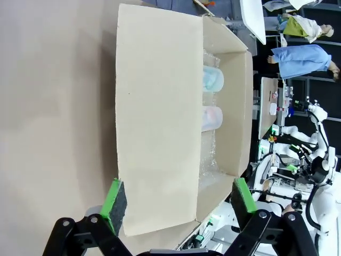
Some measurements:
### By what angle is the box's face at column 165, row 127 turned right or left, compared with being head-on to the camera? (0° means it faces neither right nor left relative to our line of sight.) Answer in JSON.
{"direction": "right", "degrees": 23}

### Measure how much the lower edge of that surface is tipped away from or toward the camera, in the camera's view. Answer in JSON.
{"direction": "away", "degrees": 9}

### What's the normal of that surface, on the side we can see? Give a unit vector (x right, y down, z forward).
x=0.40, y=0.15, z=-0.90

